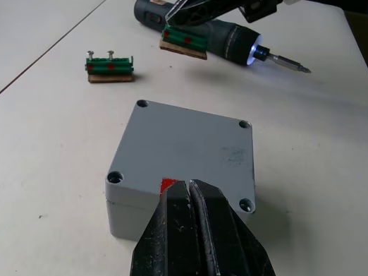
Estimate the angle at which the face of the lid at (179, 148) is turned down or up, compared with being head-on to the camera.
up by 45°
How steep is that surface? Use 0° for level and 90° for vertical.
2°
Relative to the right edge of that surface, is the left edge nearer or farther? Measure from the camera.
nearer
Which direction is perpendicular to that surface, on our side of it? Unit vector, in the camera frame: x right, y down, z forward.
x=0.19, y=-0.72, z=-0.67
